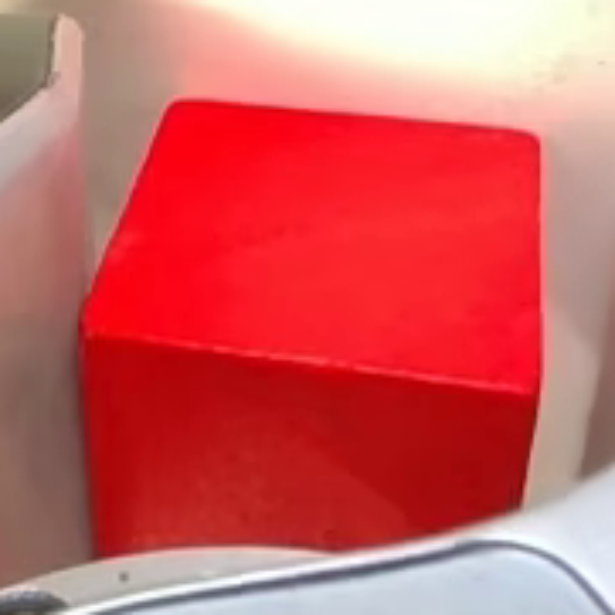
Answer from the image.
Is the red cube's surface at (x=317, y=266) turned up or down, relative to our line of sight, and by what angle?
50° up.
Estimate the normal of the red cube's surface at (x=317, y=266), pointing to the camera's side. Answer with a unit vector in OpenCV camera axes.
x=0.05, y=-0.75, z=-0.66
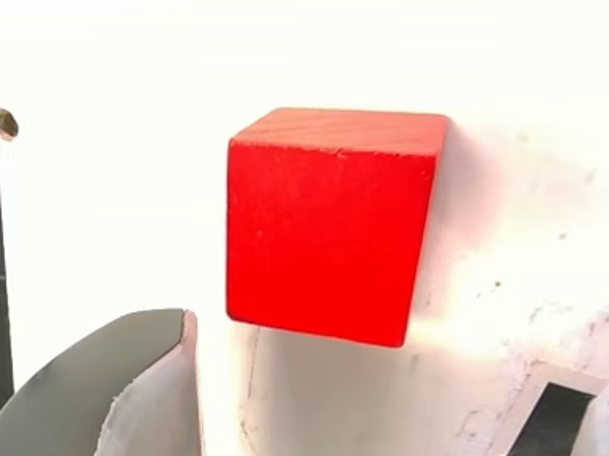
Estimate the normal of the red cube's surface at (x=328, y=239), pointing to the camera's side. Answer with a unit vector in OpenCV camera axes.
x=-0.23, y=0.29, z=-0.93
